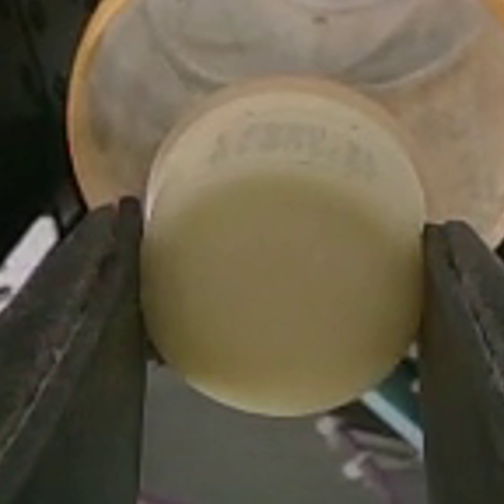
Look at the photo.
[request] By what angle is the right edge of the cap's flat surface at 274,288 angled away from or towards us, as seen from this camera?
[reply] Towards by 3°
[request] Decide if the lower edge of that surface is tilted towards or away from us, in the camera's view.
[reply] Away
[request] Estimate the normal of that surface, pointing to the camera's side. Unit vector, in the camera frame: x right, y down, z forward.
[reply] [-0.06, 0.37, -0.93]
